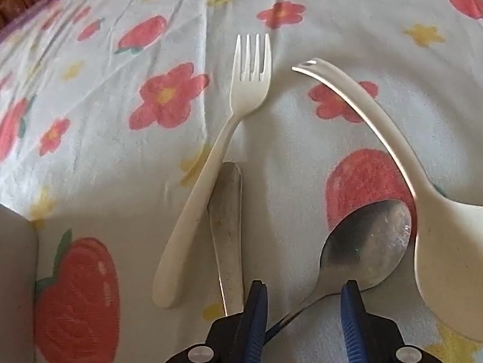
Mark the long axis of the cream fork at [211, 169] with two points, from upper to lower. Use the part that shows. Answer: [275, 37] and [159, 306]
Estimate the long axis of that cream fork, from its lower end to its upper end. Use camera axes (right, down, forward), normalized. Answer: x=0.33, y=-0.87, z=0.36
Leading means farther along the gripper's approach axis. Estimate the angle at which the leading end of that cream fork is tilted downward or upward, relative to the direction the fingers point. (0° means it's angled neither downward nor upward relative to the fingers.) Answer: 55° up.
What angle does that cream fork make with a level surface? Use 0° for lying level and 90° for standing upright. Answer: 0°.
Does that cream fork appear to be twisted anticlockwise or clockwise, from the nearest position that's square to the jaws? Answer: Clockwise.
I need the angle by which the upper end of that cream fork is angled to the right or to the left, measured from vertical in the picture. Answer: 23° right.
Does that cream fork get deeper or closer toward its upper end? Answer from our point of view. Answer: Deeper.
